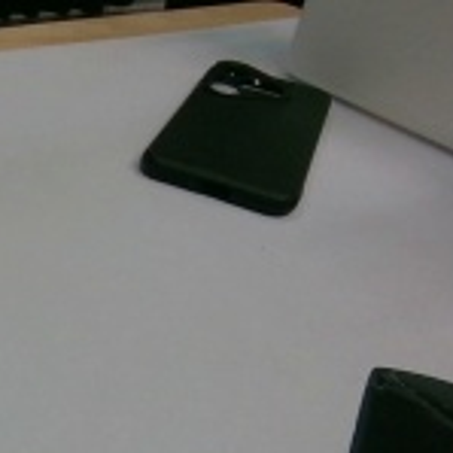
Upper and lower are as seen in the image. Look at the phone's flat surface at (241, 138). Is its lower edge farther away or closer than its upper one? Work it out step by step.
Normal (right, down, forward): [0.32, -0.82, -0.48]
Result: closer
